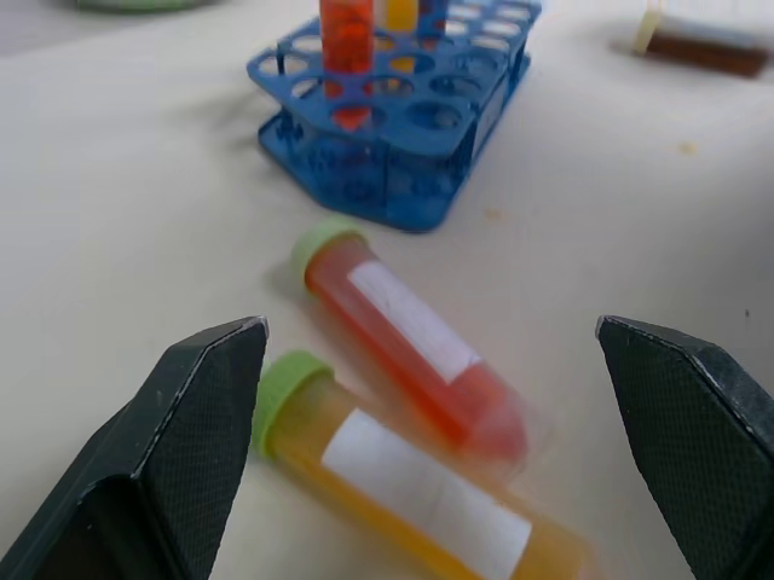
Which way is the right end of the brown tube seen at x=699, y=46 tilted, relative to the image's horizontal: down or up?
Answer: Down
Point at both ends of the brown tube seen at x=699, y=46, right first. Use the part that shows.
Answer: x=767, y=61 and x=636, y=31
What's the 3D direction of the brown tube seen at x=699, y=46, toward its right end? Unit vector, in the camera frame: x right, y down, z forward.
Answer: (0.91, 0.35, -0.20)
